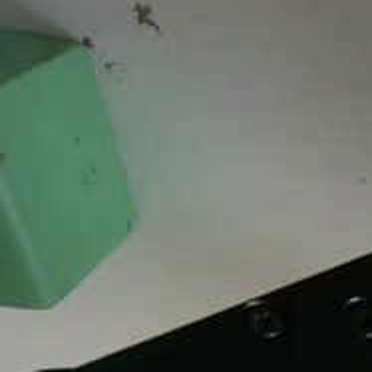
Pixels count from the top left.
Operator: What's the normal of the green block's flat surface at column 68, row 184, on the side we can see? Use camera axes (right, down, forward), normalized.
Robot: x=0.92, y=0.06, z=-0.39
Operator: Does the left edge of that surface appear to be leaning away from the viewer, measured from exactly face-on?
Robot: nope
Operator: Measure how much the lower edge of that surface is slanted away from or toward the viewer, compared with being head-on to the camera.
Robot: away from the viewer by 5°
